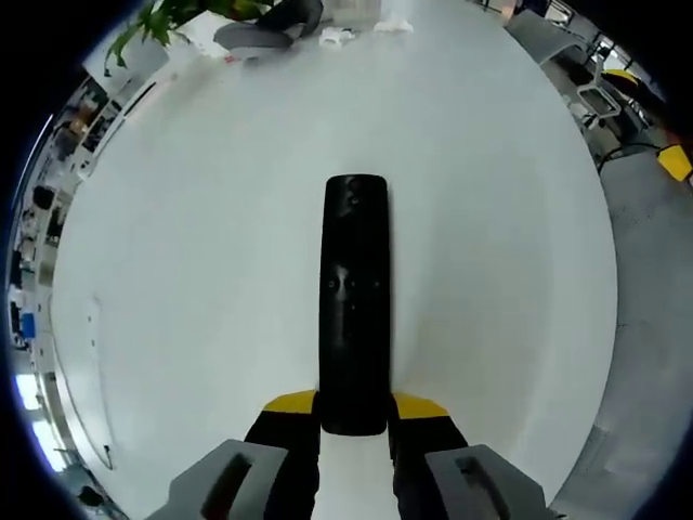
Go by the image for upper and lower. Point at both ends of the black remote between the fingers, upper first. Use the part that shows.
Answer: [356, 174] and [357, 436]
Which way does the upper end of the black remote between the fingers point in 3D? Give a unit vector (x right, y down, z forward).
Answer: x=0.01, y=-0.97, z=0.22
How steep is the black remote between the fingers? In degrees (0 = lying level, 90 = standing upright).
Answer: 0 degrees.
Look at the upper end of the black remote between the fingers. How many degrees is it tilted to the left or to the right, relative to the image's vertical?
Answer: 0 degrees.
